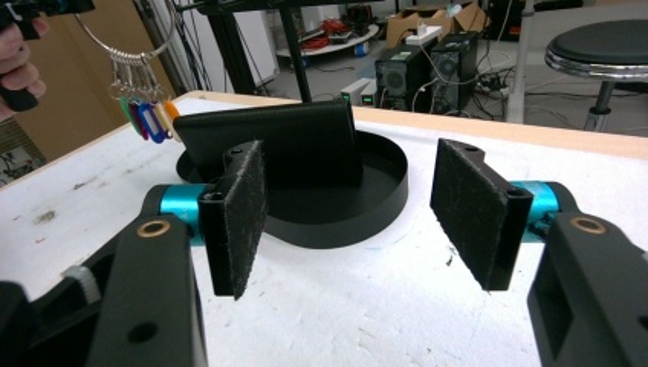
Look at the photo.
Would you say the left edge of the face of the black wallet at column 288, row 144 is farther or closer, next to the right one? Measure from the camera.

Farther.

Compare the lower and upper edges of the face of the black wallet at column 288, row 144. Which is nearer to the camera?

Upper.

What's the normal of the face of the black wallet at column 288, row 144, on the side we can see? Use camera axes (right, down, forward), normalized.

x=-0.20, y=0.63, z=-0.75

